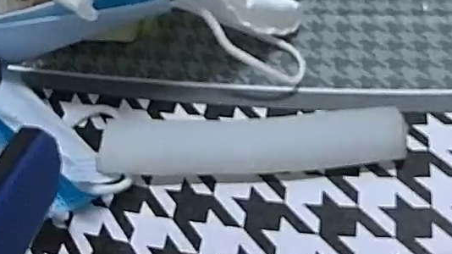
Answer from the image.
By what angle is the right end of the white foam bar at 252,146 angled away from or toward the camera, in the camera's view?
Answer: toward by 7 degrees
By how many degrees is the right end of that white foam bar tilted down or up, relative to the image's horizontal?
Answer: up by 3 degrees
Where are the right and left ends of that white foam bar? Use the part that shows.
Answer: 407,132 and 97,149
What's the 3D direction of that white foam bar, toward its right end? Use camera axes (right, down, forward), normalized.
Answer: [0.99, -0.06, -0.15]
